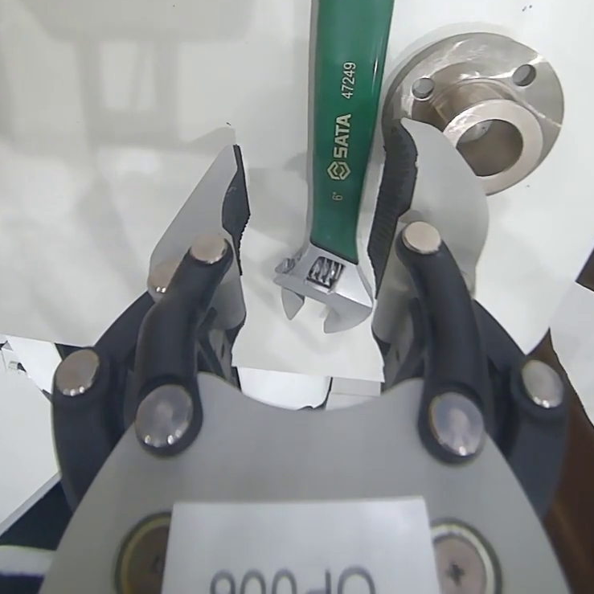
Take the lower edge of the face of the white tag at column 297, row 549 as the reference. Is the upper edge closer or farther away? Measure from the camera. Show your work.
Normal (right, down, forward): x=-0.03, y=-0.62, z=-0.78
Result: Farther away
